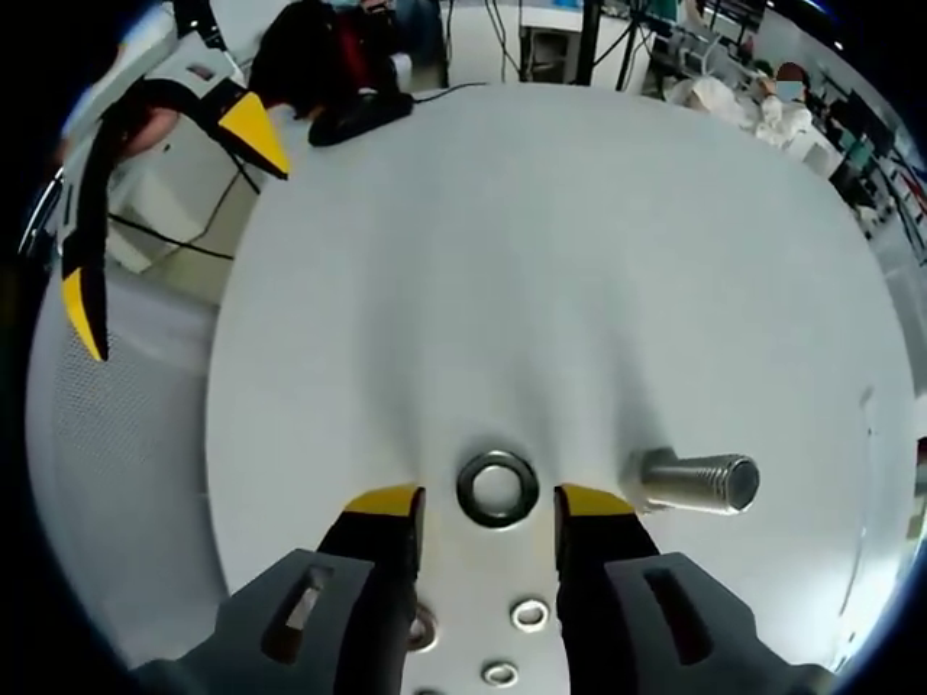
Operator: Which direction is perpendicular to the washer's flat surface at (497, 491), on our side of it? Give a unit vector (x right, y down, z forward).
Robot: (-0.09, -0.35, -0.93)
